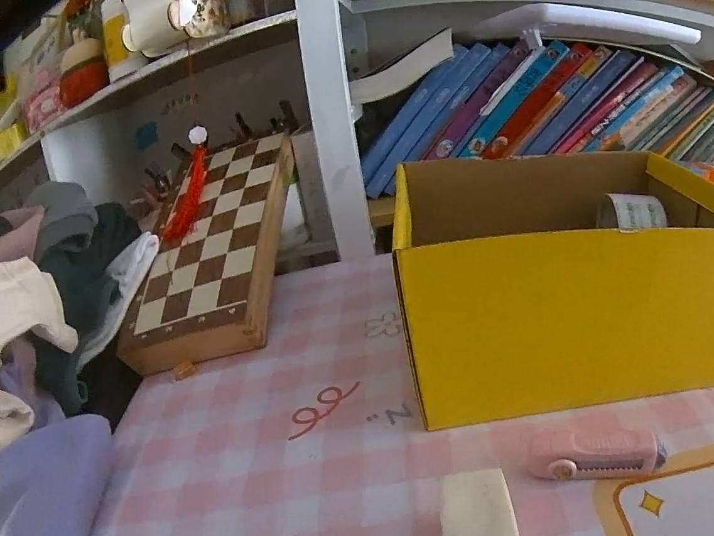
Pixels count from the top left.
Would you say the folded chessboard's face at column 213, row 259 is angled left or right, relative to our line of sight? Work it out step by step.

Normal (right, down, forward): (-0.22, -0.64, -0.74)
Result: Left.

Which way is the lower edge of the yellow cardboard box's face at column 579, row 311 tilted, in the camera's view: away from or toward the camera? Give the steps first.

Normal (right, down, forward): (-0.04, 0.41, -0.91)
Result: Away from the camera.

